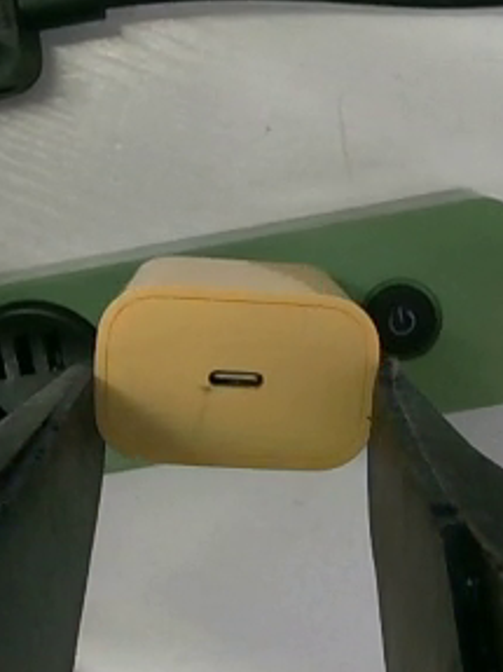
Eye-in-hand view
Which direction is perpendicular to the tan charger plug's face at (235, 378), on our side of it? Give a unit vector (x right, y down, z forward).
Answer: [-0.04, 0.30, -0.95]
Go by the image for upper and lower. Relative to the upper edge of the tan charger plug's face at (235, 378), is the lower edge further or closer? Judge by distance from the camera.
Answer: further
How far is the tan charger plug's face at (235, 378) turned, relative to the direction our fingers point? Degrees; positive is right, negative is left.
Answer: -1
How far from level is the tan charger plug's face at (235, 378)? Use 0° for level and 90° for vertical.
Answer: 6 degrees
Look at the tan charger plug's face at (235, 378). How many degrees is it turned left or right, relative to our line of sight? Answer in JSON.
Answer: {"direction": "left", "degrees": 3}
